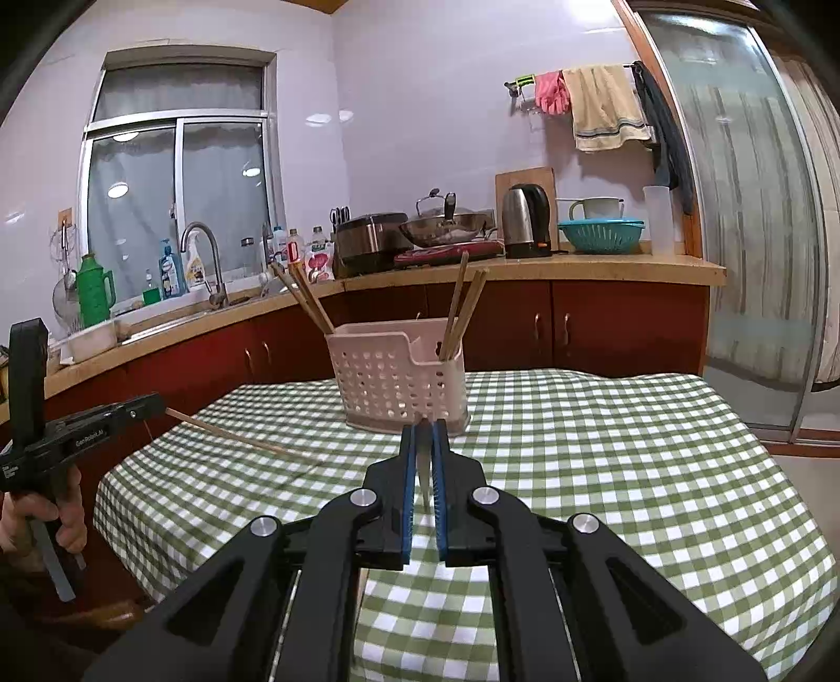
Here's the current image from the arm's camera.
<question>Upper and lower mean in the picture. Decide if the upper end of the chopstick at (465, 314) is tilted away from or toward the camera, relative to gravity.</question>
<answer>Toward the camera.</answer>
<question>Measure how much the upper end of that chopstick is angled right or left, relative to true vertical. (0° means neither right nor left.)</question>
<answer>Right by 25 deg.</answer>
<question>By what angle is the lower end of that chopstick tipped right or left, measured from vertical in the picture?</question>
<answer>Left by 22 deg.</answer>
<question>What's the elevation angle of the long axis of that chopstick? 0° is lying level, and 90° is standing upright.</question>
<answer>54 deg.</answer>
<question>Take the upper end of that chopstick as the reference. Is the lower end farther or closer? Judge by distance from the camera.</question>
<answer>Farther.</answer>
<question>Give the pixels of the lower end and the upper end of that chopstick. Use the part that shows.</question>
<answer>(446, 361) and (484, 267)</answer>
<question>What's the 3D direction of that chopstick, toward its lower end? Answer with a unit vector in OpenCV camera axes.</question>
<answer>(-0.20, 0.69, 0.69)</answer>
